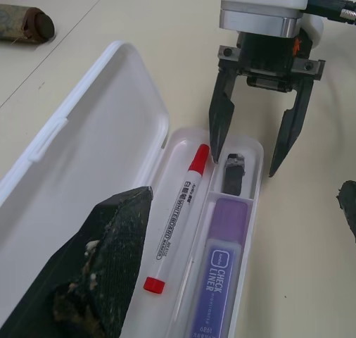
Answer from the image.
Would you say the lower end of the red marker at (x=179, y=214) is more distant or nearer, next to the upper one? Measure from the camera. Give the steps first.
Ends: lower (x=151, y=291); upper (x=205, y=144)
Axis, upper to lower (right, down, forward): [-0.33, 0.83, -0.45]
Result: nearer

